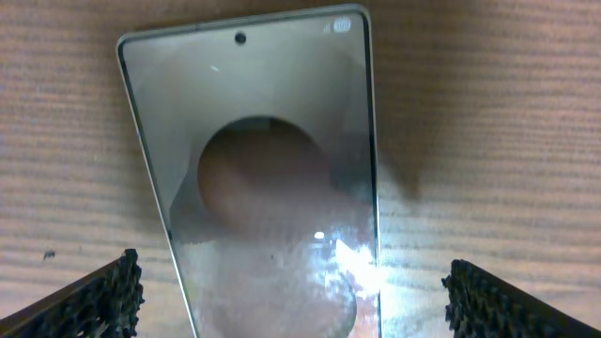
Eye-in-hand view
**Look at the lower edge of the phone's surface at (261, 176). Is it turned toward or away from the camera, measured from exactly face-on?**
away

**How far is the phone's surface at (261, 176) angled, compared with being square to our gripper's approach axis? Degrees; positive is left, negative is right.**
-1

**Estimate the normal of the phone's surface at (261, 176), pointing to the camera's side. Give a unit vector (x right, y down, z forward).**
[0.02, 0.31, -0.95]

